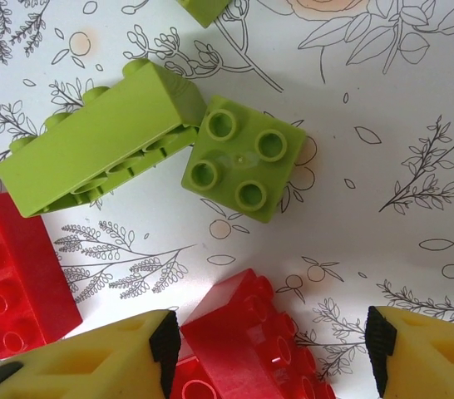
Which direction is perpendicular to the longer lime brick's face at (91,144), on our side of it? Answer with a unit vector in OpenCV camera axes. [-0.28, 0.16, -0.95]
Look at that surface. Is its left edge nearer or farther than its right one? farther
